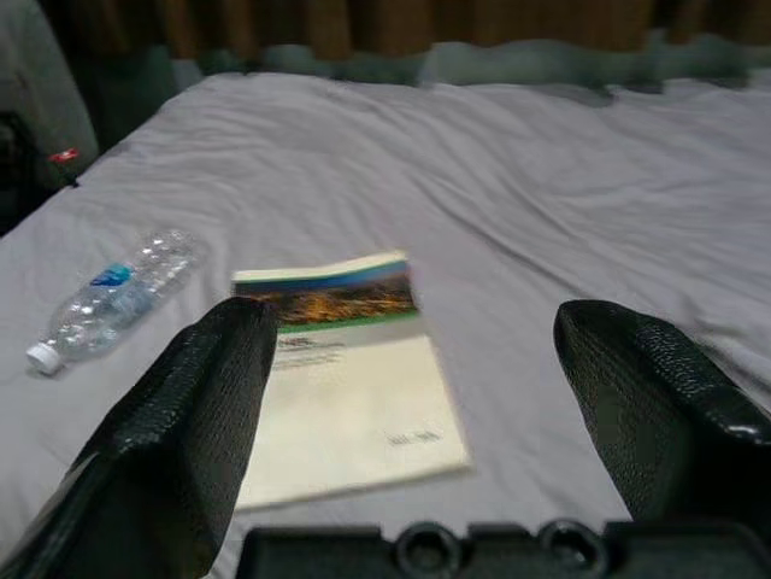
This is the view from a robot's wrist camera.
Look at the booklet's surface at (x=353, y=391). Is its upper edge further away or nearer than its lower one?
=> Further away.
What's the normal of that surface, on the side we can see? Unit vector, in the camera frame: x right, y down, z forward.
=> x=-0.04, y=-0.78, z=-0.62
